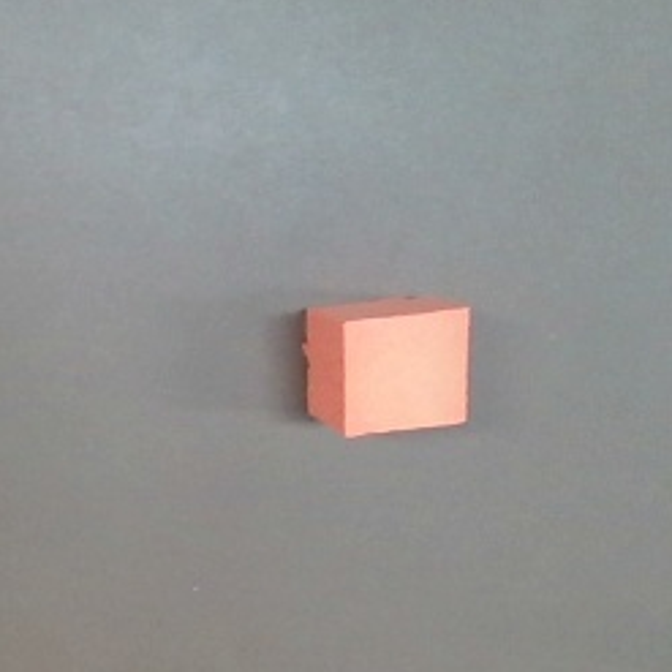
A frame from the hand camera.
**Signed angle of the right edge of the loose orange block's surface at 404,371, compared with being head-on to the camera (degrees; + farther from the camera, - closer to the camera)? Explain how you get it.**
Normal (right, down, forward): [0.32, 0.14, -0.94]
Result: 22

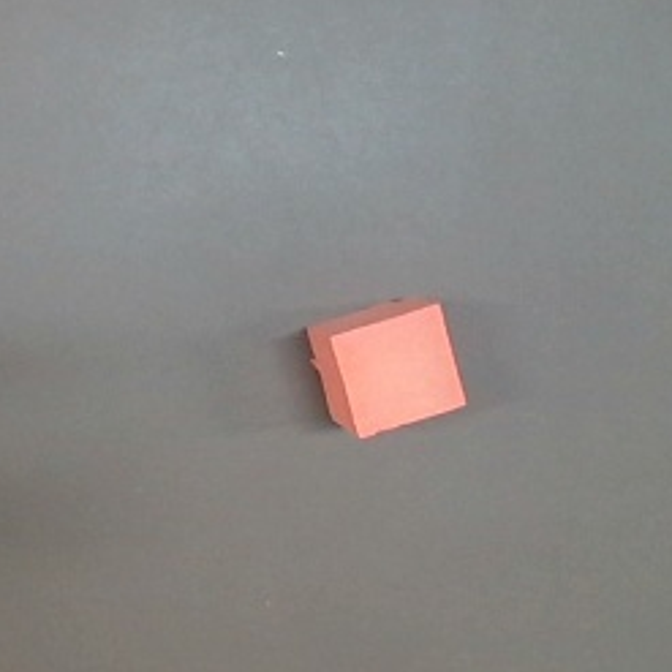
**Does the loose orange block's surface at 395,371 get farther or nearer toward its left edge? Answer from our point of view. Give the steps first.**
Normal (right, down, forward): [0.22, 0.10, -0.97]
Result: nearer

